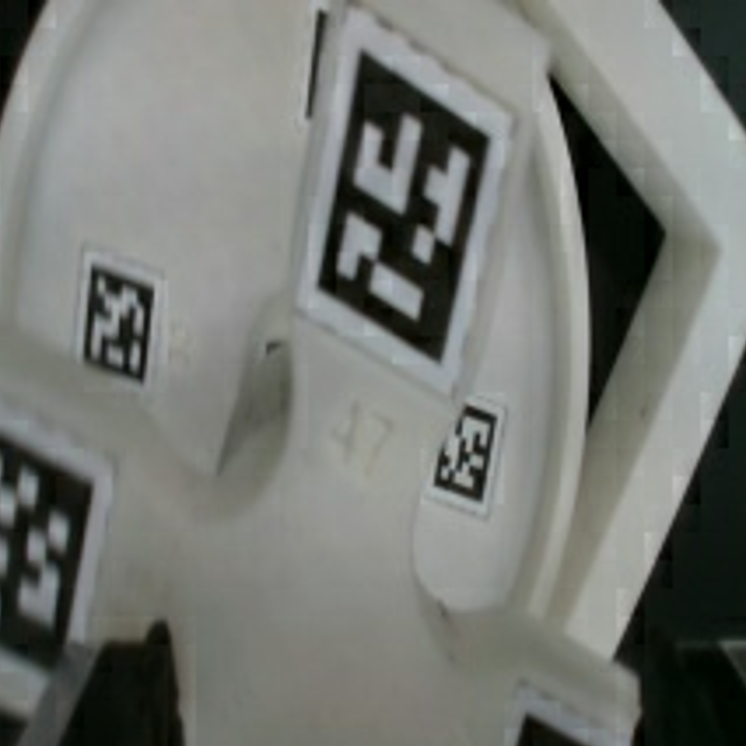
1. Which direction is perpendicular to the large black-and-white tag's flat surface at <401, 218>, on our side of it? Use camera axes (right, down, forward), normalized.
x=0.10, y=0.24, z=-0.97
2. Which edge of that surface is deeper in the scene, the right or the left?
the right edge
